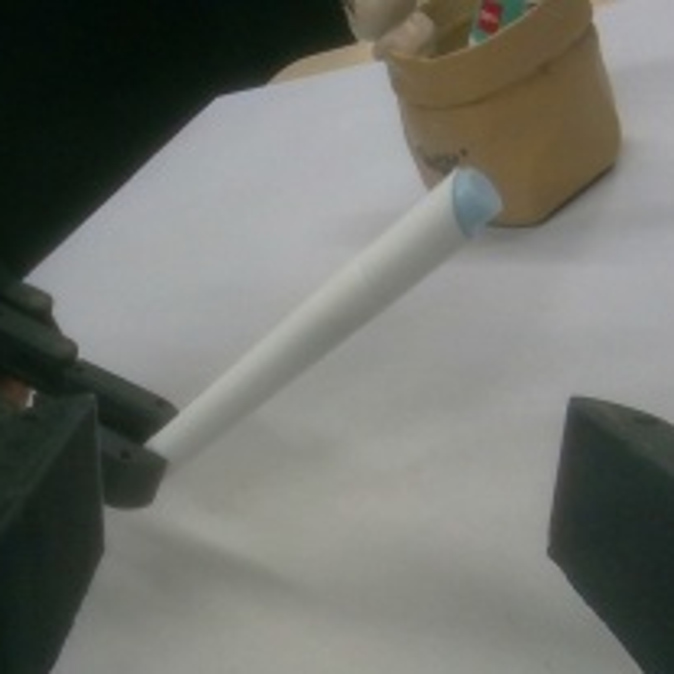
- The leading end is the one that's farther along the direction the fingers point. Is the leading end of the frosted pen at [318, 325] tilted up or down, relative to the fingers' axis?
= down
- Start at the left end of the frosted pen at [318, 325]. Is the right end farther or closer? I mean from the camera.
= closer
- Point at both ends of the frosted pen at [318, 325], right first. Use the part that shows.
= [488, 181] and [159, 461]
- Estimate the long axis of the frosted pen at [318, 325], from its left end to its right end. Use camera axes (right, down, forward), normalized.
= (0.65, -0.53, -0.54)
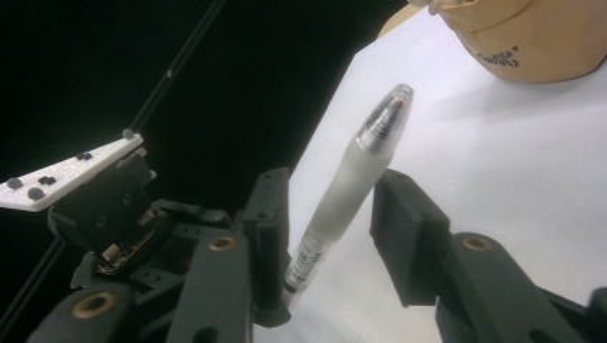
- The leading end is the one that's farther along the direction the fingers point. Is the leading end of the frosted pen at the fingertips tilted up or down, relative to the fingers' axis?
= down
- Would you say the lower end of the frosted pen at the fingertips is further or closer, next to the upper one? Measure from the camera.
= further
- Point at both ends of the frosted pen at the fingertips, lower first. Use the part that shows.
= [285, 294] and [410, 88]
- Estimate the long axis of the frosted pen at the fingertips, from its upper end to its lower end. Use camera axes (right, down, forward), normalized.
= (-0.32, 0.72, 0.62)
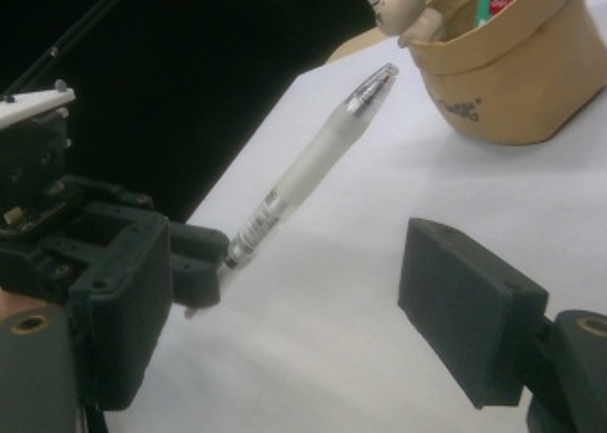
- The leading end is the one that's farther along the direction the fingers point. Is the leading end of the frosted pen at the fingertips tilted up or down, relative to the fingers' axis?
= down
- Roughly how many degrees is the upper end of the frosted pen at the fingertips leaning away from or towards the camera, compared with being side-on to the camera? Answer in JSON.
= {"direction": "towards", "degrees": 28}
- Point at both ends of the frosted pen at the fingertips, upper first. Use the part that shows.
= [397, 67] and [225, 265]
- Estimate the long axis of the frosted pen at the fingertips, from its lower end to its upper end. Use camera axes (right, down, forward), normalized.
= (0.59, -0.63, -0.51)
